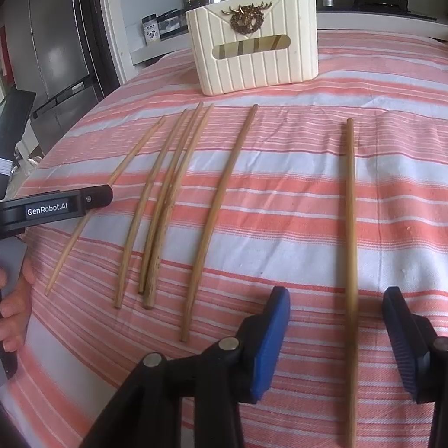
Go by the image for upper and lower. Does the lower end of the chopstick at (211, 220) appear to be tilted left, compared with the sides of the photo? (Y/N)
Y
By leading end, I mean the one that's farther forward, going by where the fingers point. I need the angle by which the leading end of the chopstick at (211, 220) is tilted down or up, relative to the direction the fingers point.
35° up.
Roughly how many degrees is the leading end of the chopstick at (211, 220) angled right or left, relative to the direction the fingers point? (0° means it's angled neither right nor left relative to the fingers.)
3° left.
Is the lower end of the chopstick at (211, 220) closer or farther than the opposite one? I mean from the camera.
Closer.
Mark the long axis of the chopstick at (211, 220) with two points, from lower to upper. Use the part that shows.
(183, 341) and (256, 104)
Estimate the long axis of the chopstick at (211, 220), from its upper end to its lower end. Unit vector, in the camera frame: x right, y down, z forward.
x=-0.22, y=0.77, z=-0.60
